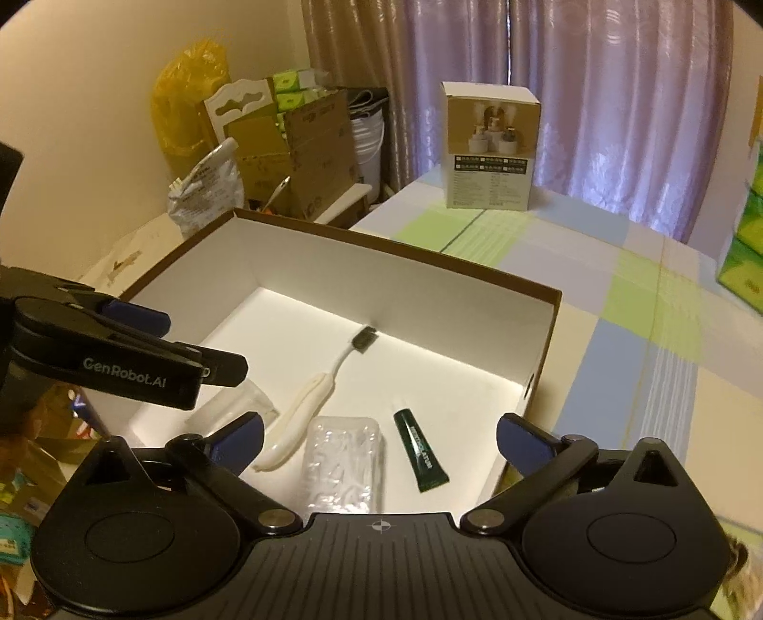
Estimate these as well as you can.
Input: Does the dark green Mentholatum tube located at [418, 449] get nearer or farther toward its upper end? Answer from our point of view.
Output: farther
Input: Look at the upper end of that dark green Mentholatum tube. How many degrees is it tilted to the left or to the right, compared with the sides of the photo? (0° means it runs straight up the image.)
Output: 25 degrees to the left
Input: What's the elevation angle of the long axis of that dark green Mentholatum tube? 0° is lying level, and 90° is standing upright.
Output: 3 degrees
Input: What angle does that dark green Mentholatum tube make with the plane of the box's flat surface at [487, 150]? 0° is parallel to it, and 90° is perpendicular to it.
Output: 65 degrees
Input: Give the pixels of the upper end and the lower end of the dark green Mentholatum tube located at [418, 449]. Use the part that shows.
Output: [400, 410] and [436, 487]
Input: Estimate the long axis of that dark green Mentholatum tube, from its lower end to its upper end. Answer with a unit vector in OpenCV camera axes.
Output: x=-0.35, y=-0.67, z=0.65
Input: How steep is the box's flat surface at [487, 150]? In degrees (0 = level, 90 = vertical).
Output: 90 degrees
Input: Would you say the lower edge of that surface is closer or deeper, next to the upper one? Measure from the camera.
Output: deeper
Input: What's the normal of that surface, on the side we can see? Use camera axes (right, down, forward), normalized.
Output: x=-0.08, y=0.71, z=-0.70
